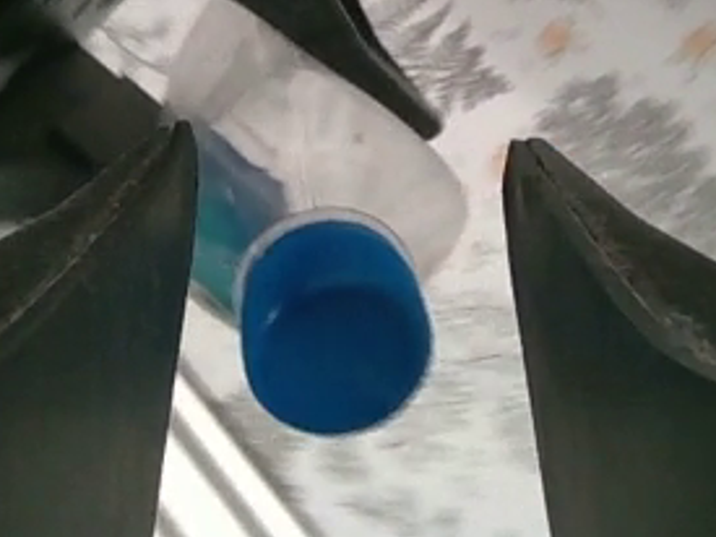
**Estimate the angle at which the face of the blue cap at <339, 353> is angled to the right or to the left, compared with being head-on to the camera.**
0°

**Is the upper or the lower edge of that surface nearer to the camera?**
the upper edge

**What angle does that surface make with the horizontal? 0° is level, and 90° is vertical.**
34°

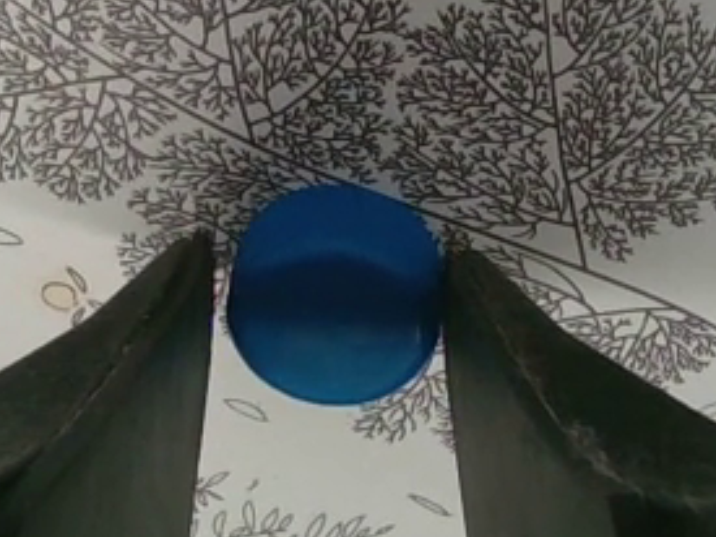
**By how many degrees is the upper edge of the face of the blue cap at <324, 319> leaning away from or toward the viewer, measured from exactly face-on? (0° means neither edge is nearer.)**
toward the viewer by 32°

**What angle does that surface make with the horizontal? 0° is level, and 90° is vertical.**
8°

